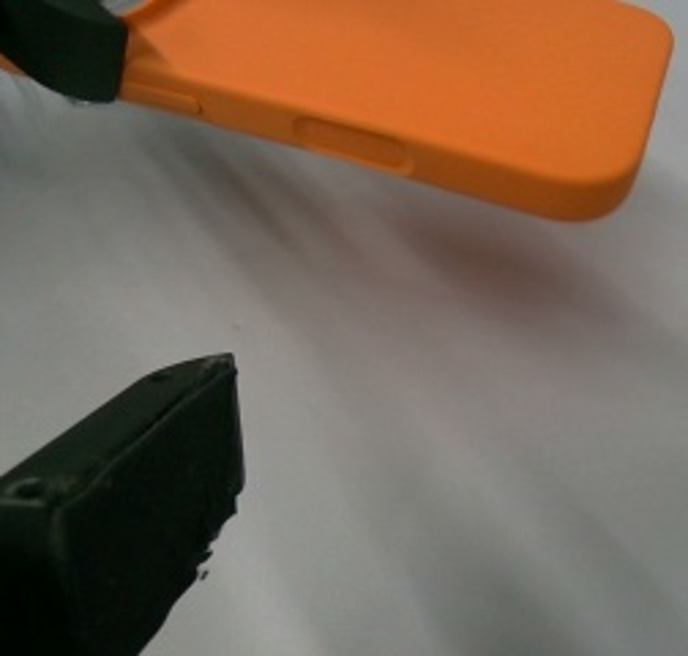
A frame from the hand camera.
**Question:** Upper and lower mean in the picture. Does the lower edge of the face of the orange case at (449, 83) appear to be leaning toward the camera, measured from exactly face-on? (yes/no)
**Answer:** Yes.

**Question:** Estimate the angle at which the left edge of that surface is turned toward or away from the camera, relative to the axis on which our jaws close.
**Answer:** Toward by 4 deg.

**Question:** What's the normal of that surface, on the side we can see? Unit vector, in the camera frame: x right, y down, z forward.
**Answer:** [-0.09, -0.58, -0.81]

